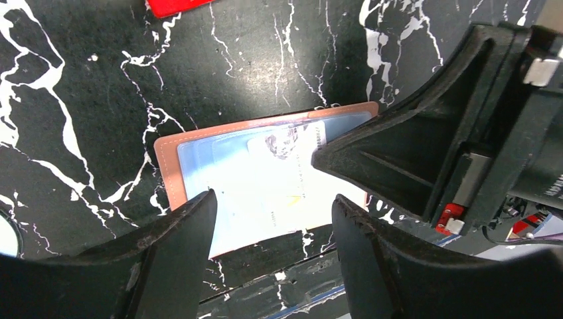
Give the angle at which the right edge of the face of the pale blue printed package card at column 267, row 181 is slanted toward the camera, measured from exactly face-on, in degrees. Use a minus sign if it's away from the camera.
-20
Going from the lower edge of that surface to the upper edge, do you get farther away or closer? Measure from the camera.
closer
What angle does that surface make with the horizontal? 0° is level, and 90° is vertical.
3 degrees
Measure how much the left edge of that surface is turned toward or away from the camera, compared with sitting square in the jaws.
19 degrees toward
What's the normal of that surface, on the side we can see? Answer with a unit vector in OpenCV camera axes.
(0.34, 0.43, -0.84)
